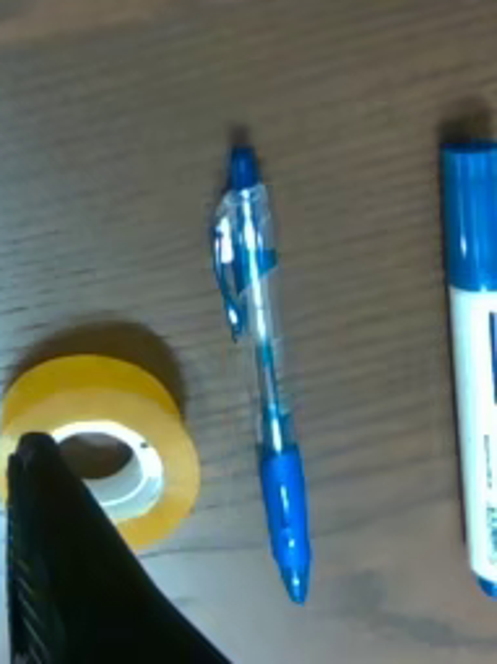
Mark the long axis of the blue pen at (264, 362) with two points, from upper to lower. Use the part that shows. (230, 148) and (302, 602)
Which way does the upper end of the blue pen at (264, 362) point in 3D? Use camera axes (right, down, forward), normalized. x=-0.12, y=-0.89, z=-0.44
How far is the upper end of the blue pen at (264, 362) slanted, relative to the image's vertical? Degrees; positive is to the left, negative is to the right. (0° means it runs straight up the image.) 9
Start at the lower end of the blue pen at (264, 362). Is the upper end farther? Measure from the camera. no
